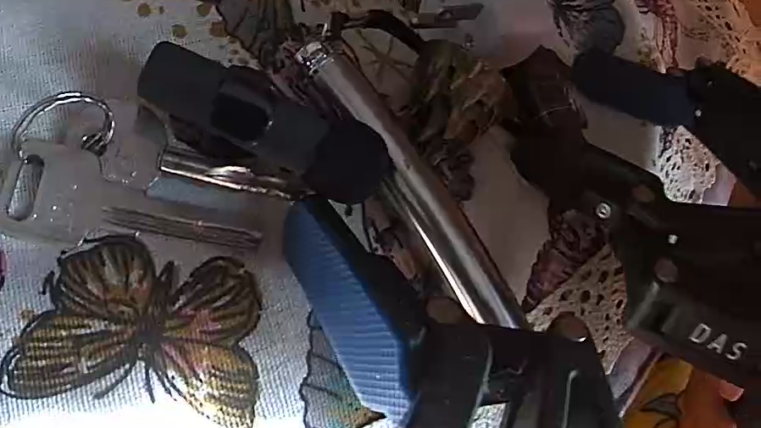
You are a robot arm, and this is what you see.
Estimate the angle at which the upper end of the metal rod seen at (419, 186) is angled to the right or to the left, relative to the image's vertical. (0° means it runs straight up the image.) 32 deg left
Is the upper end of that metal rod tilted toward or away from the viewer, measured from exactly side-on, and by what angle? 2 deg away
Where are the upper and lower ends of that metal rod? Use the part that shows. (316, 37) and (503, 342)
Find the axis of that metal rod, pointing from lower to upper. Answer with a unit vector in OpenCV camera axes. x=-0.54, y=-0.84, z=0.04
